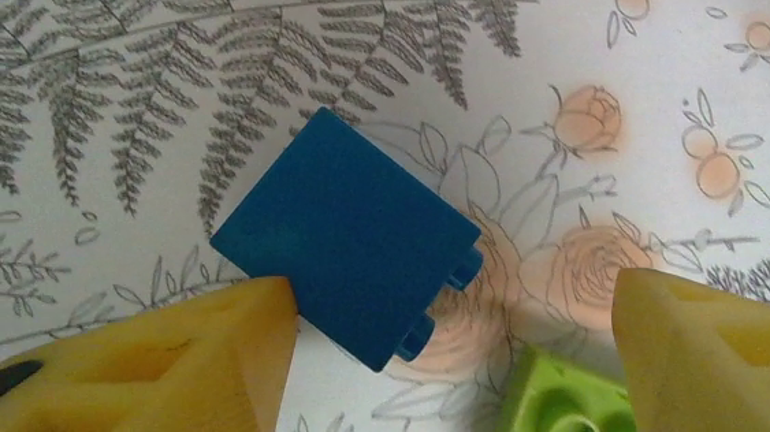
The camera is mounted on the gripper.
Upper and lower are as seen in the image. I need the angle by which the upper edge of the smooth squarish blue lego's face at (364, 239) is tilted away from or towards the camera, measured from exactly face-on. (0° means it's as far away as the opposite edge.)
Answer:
13 deg towards.
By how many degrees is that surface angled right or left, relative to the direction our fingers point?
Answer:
4 deg right.
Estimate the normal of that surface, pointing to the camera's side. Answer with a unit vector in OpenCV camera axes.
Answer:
x=-0.06, y=0.19, z=-0.98
